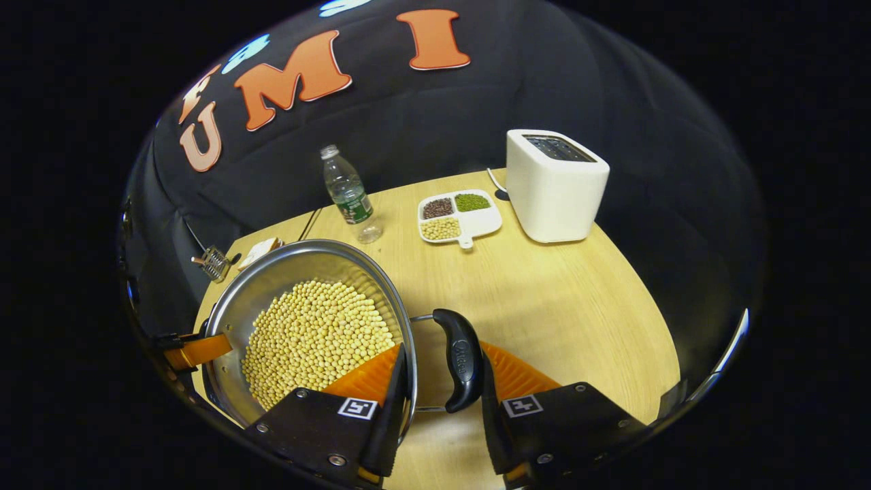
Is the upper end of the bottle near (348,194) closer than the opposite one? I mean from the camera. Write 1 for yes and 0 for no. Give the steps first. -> Ends: upper (325,146); lower (374,240)
Axis, lower to upper (right, down, forward): (-0.26, -0.77, -0.59)
Result: 1
